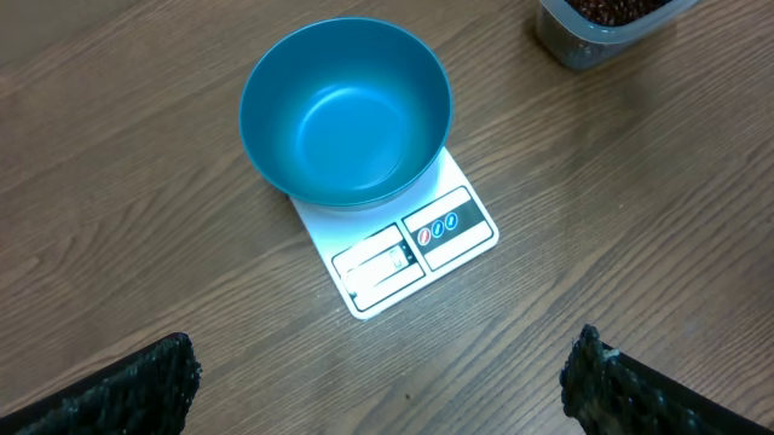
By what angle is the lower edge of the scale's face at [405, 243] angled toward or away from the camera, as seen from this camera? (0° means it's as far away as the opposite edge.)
9 degrees toward.
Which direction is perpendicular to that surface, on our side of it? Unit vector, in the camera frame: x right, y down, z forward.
x=-0.01, y=-0.22, z=-0.97
